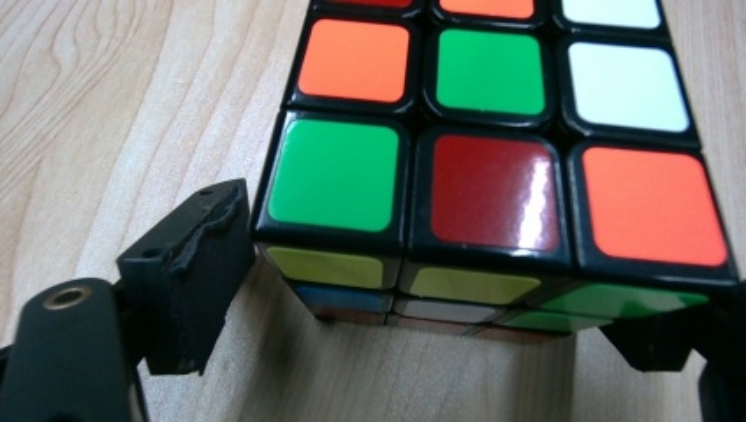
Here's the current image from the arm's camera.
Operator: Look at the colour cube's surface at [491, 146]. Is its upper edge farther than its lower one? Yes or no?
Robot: Yes
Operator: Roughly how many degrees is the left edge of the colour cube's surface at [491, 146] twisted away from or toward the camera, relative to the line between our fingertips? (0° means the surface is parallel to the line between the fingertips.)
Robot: Toward the camera by 1 degree
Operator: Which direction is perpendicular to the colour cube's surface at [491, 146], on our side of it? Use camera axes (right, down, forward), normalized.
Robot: [0.01, -0.38, -0.93]
